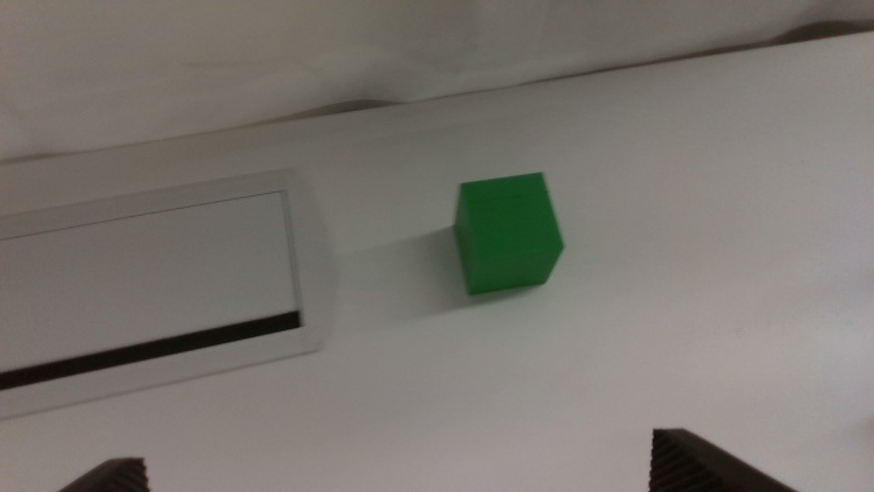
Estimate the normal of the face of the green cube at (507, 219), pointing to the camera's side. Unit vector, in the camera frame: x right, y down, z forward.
[-0.03, -0.40, -0.91]
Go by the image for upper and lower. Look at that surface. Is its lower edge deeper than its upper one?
No
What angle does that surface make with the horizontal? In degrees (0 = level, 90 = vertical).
2°
